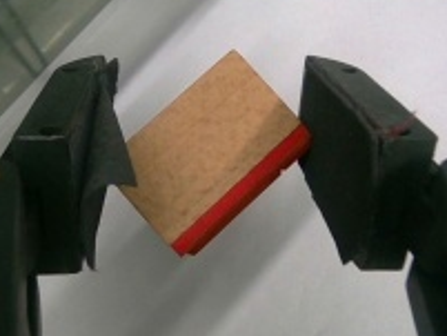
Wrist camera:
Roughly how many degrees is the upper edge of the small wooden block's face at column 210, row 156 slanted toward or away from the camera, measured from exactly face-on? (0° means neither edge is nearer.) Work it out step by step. Normal (right, down, forward): x=0.06, y=-0.11, z=-0.99
Result: Away from the camera by 8°.
